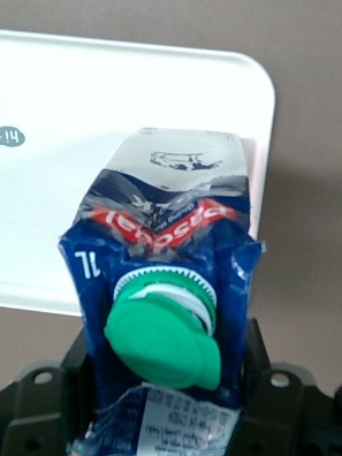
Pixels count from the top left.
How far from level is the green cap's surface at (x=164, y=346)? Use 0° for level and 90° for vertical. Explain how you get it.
Normal (right, down, forward): [-0.25, 0.41, -0.88]
Up: [-0.13, 0.31, -0.94]
Result: 10 degrees
